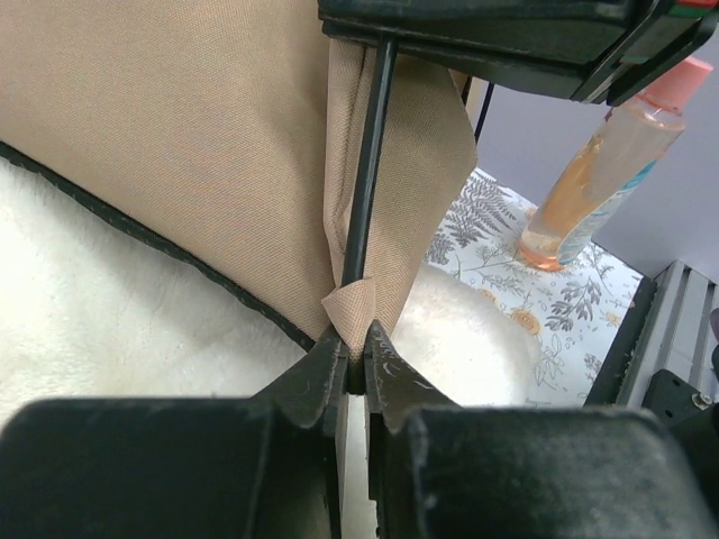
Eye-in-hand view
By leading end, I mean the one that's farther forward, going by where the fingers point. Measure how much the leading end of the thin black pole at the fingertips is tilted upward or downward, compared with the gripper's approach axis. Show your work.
Ends: upper (389, 37); lower (349, 286)
Axis, lower to upper (right, down, forward): (0.15, -0.99, -0.05)
Fingers: (0.01, -0.76, 0.66)
Result: 44 deg upward.
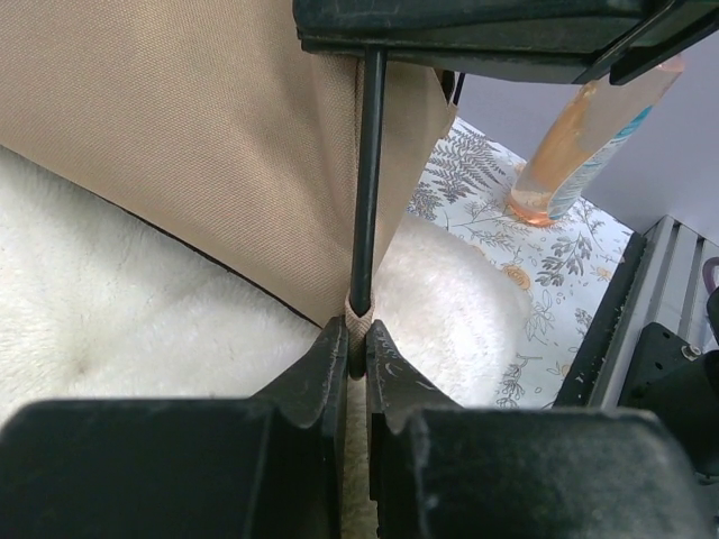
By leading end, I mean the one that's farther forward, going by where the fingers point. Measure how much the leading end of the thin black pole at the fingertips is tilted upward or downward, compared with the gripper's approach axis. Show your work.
Ends: upper (377, 48); lower (358, 316)
Axis, lower to upper (right, down, forward): (0.07, -0.96, -0.26)
Fingers: (0.01, -0.76, 0.66)
Result: 56 deg upward.
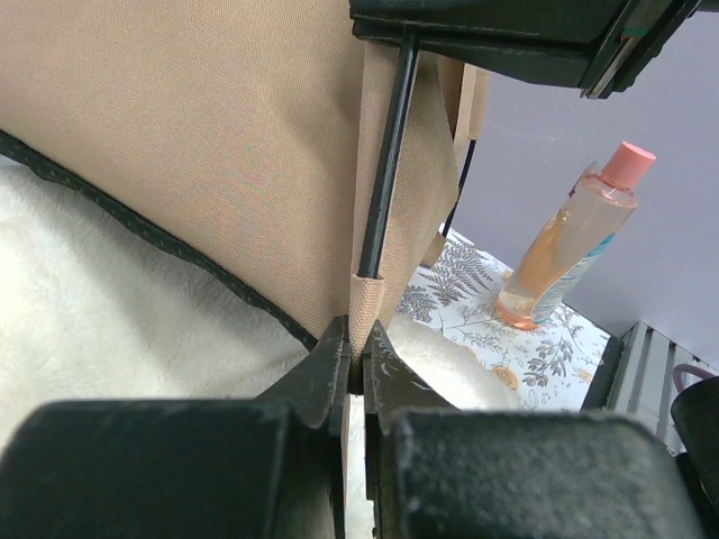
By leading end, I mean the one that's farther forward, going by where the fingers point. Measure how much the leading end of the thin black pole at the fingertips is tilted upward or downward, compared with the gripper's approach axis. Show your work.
Ends: upper (413, 30); lower (367, 278)
Axis, lower to upper (right, down, forward): (0.18, -0.98, 0.11)
Fingers: (0.01, -0.76, 0.66)
Result: 35 deg upward.
